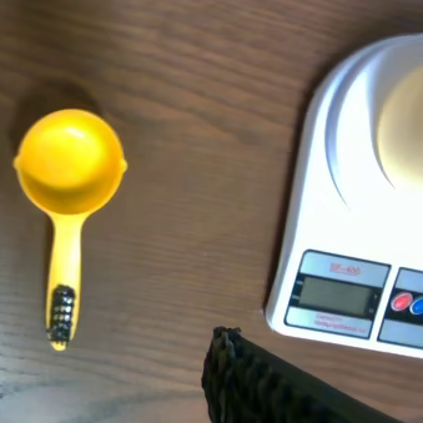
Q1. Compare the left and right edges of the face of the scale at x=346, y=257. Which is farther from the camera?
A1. the right edge

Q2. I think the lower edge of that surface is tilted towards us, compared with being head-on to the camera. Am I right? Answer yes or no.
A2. no

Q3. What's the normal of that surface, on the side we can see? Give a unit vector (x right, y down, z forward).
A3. [0.49, 0.10, -0.87]

